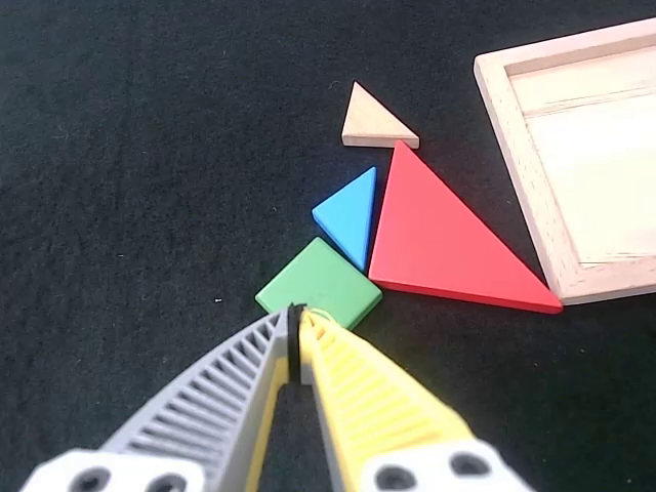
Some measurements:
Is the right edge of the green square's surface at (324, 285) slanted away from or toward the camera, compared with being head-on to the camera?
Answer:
toward the camera
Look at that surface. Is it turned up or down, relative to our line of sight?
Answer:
up
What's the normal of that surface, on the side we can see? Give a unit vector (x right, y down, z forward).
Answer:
[-0.17, -0.39, -0.91]
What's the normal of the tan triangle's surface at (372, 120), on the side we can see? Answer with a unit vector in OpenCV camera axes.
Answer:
[-0.19, -0.51, -0.84]
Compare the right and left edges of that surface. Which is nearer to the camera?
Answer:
the right edge
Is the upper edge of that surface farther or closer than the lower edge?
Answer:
farther
